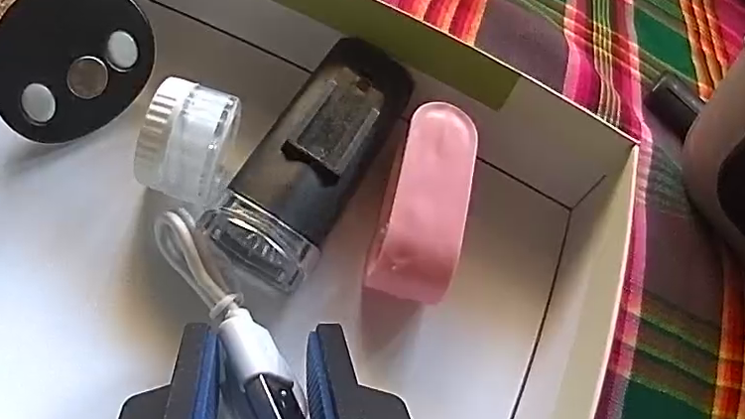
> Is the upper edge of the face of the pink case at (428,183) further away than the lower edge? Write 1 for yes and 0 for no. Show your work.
Normal (right, down, forward): (0.21, -0.40, -0.89)
Result: 1
